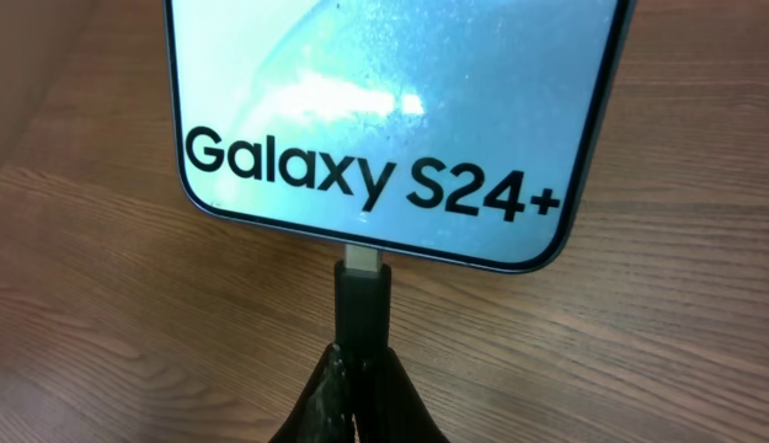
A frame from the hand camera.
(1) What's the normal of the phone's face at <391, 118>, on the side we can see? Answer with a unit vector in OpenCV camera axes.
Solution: x=-0.17, y=0.31, z=-0.94
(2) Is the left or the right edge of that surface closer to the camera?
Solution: The right edge.
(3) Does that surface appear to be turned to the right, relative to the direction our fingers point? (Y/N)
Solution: N
